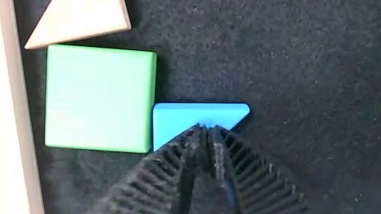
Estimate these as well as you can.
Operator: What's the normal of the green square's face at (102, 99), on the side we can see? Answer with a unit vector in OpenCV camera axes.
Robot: (-0.12, 0.12, -0.98)
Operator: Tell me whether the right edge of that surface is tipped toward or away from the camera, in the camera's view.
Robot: Toward.
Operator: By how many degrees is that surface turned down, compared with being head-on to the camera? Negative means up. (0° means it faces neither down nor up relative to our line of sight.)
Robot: 6
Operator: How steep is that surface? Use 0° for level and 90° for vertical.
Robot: 1 degree.
